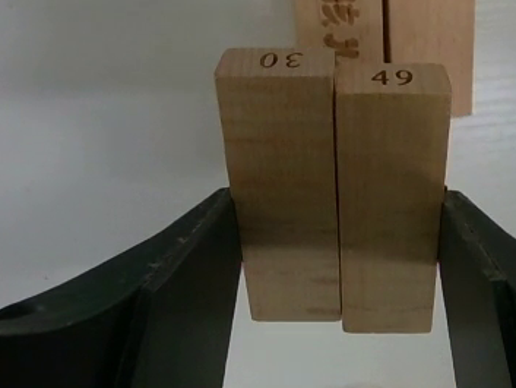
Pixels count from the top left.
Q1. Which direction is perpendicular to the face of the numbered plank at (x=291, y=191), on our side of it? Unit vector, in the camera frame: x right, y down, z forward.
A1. (-0.16, 0.60, -0.78)

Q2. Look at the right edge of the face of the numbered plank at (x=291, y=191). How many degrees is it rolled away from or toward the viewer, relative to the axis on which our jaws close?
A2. Toward the viewer by 1 deg

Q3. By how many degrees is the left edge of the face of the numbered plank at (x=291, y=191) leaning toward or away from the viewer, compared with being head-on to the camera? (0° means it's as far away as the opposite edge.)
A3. Away from the viewer by 8 deg

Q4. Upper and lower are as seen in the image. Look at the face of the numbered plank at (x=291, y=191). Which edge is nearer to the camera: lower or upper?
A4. The upper edge

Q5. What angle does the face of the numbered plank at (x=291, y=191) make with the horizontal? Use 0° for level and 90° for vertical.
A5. 8 deg

